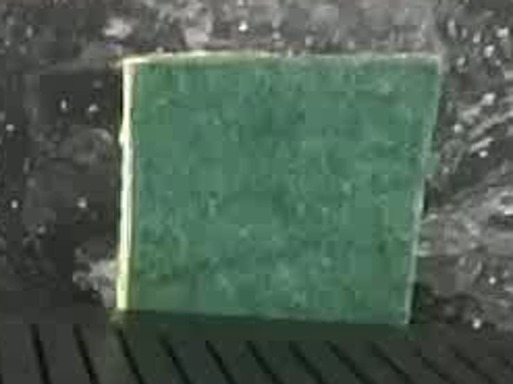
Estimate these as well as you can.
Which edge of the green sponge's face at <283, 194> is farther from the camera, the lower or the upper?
the lower edge
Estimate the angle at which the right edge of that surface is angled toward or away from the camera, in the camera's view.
away from the camera by 11 deg
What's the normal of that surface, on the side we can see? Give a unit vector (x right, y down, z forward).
x=0.18, y=0.16, z=-0.97
